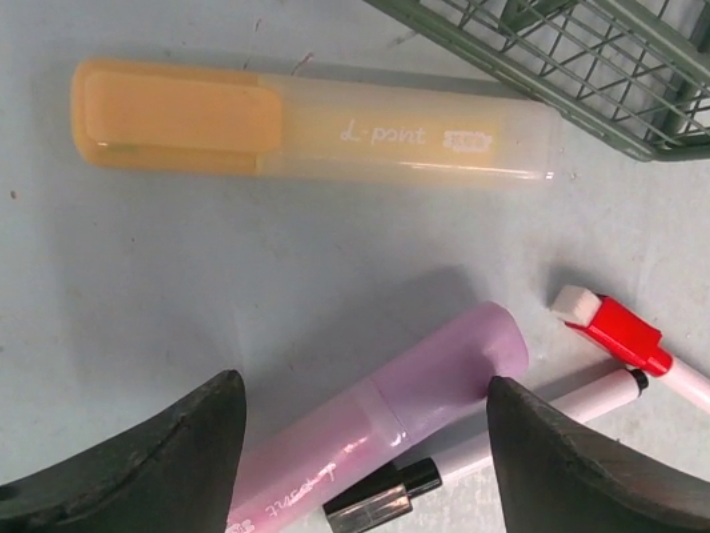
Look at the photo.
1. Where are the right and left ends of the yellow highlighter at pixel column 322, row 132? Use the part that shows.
column 554, row 153 and column 71, row 110
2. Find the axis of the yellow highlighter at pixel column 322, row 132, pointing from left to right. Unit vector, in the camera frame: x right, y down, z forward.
(0.96, 0.02, 0.27)
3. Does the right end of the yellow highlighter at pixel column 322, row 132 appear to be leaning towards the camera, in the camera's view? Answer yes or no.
No
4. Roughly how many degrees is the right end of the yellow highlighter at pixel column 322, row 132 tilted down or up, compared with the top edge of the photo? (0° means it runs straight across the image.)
Down by 5 deg
